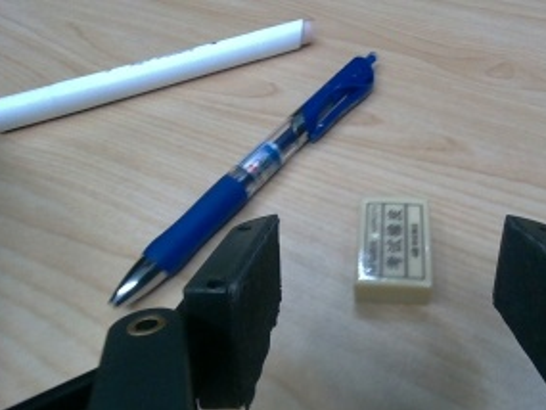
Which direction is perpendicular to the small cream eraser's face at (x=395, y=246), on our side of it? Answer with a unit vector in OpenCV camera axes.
(-0.20, -0.60, -0.77)
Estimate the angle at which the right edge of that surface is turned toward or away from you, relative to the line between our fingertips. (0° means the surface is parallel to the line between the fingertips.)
4 degrees toward
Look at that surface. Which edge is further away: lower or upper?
upper
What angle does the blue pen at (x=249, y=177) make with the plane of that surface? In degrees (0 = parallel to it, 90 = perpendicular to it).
3 degrees
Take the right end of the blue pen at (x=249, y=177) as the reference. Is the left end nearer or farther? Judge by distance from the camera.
nearer
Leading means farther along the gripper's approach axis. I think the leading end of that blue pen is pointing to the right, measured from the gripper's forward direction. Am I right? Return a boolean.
true
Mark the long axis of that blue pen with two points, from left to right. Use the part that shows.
(x=112, y=303) and (x=378, y=58)
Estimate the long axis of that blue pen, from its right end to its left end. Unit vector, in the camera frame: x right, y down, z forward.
(-0.64, 0.65, -0.41)
